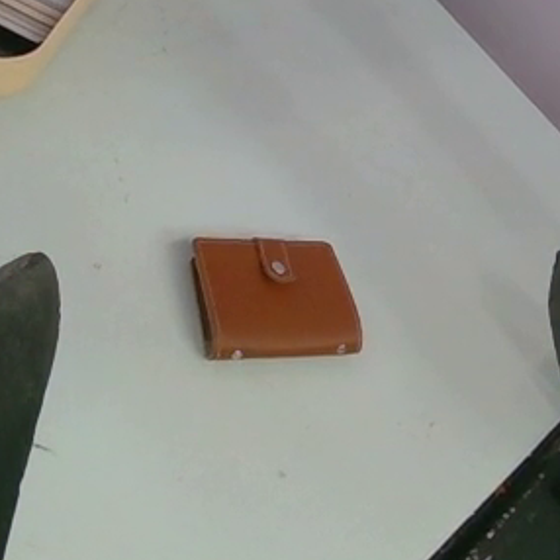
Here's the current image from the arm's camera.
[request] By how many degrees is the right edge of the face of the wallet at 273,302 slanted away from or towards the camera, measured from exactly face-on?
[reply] 29° away
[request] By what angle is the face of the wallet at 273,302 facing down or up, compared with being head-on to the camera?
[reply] 32° up
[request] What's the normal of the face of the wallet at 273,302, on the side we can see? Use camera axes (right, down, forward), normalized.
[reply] (0.43, -0.49, -0.76)
